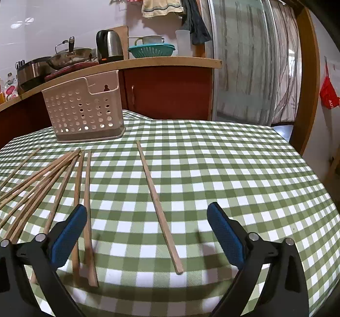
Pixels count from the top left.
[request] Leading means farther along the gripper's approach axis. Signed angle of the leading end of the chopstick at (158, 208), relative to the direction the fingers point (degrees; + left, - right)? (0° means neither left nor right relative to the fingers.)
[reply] 12
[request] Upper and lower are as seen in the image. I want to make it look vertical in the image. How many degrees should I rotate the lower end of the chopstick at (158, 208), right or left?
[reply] Turn it 18 degrees left
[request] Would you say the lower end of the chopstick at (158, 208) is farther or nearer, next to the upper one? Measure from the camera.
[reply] Nearer
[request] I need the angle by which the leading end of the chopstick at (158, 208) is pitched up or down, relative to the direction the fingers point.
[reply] 21 degrees up
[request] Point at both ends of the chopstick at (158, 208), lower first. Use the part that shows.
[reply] (180, 274) and (137, 140)
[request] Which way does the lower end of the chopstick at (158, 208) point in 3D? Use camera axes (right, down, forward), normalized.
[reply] [0.32, 0.54, -0.78]
